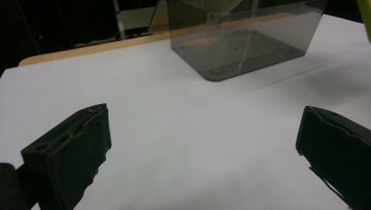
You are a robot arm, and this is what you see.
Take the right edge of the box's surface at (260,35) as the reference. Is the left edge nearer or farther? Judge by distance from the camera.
Nearer.
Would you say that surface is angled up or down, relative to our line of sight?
Down.
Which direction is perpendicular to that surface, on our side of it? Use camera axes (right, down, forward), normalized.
x=0.44, y=0.58, z=-0.68
